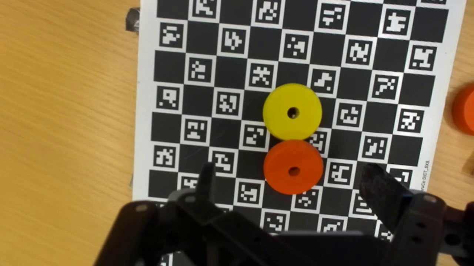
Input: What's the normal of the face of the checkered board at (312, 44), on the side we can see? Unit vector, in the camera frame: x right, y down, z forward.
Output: (-0.04, 0.13, -0.99)
